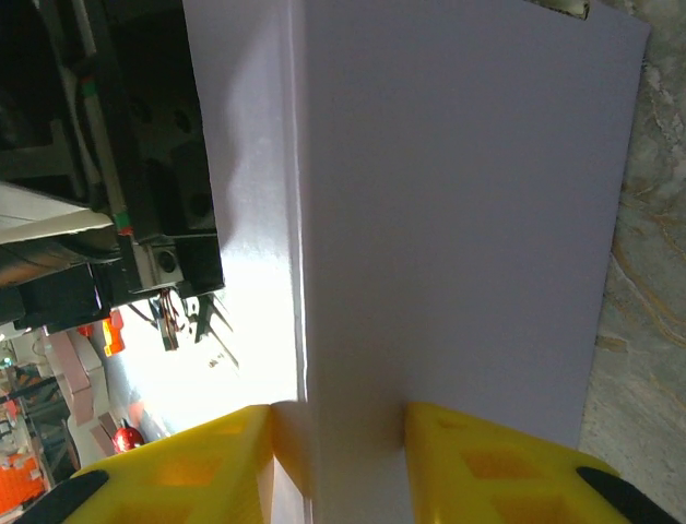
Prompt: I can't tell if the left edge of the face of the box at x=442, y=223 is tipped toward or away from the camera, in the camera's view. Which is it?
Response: toward the camera

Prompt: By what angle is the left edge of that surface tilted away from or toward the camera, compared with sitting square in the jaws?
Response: 38 degrees toward the camera

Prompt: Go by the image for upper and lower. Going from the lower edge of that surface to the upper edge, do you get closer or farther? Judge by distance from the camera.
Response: closer

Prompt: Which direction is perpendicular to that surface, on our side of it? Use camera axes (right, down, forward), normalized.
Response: x=0.63, y=0.20, z=-0.75

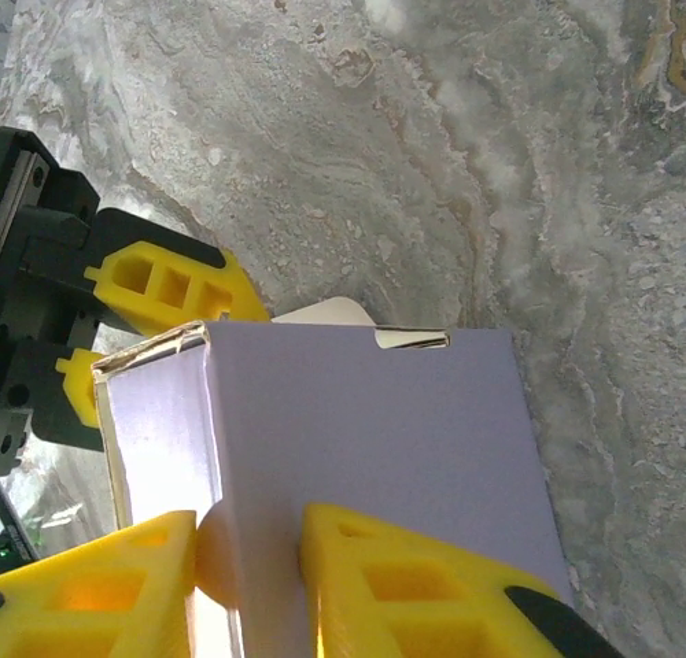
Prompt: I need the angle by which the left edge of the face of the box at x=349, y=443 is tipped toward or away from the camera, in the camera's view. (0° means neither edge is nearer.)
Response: 52 degrees toward the camera

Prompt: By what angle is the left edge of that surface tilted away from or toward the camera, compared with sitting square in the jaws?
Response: 42 degrees toward the camera

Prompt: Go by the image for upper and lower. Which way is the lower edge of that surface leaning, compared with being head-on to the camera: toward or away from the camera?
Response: toward the camera

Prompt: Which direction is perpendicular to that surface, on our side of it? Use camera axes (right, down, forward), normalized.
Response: x=0.77, y=-0.26, z=-0.58

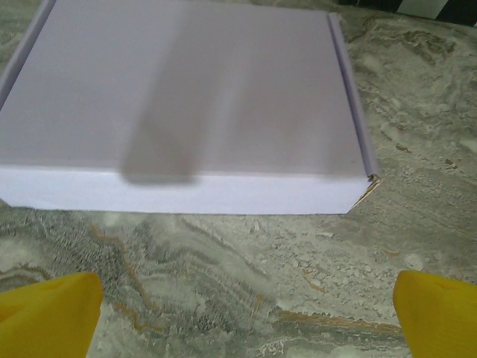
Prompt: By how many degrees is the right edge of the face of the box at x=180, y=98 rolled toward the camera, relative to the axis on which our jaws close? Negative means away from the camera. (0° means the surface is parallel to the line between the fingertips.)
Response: -6

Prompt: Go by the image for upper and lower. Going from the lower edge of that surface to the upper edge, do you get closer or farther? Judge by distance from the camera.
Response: farther

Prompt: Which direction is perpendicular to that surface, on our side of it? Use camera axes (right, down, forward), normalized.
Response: x=0.08, y=-0.46, z=-0.88

